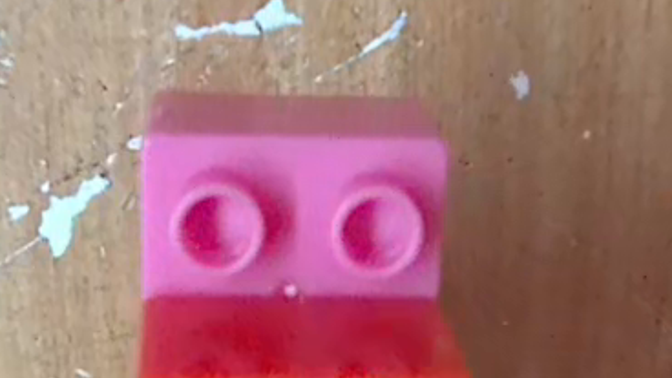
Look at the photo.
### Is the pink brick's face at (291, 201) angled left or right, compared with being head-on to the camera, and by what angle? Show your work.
Normal (right, down, forward): [0.08, 0.20, -0.98]
Result: Right by 3°.

